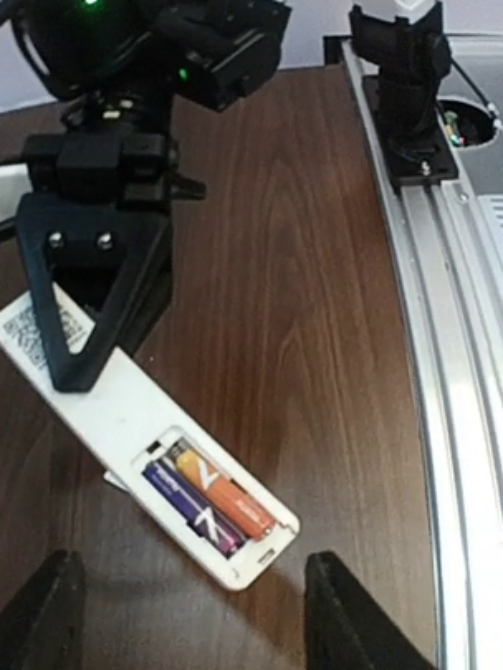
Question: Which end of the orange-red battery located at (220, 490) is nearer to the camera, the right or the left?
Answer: right

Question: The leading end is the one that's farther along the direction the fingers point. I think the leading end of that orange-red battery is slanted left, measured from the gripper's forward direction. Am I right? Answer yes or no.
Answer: yes

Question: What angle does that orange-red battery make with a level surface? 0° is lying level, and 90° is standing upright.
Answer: 11°

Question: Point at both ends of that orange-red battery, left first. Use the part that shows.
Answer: (173, 448) and (268, 533)

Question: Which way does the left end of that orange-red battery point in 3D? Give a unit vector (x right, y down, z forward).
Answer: x=-0.75, y=-0.60, z=0.28

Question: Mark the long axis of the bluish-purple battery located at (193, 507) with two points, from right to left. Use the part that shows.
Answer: (237, 549) and (149, 463)

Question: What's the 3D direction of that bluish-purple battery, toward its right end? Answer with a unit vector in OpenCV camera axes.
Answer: x=0.74, y=0.62, z=-0.27

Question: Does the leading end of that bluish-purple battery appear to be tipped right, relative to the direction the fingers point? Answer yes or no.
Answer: no

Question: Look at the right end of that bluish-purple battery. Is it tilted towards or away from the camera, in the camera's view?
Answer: towards

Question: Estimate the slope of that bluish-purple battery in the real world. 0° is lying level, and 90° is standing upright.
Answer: 12°

